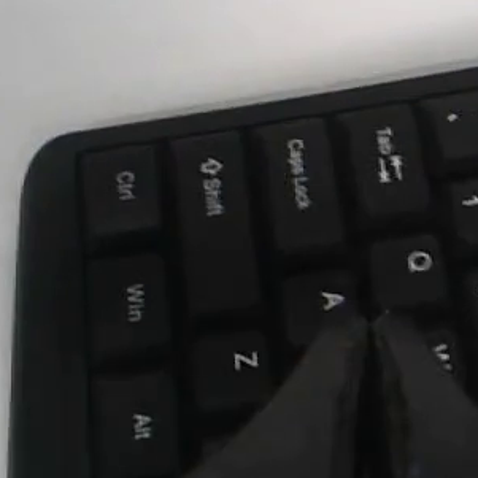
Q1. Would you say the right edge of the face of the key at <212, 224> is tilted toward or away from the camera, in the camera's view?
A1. Toward the camera

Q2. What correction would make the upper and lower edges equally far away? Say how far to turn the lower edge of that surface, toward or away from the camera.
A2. Turn it away from the camera by 16 degrees

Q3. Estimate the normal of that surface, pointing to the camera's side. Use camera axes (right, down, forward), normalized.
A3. x=-0.21, y=-0.26, z=-0.94

